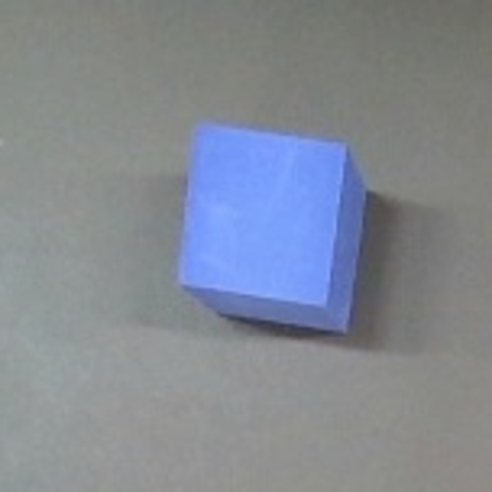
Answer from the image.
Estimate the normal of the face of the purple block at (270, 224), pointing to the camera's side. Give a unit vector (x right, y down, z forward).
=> (-0.16, -0.16, -0.97)
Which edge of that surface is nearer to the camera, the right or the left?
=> right
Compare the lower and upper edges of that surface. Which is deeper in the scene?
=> upper
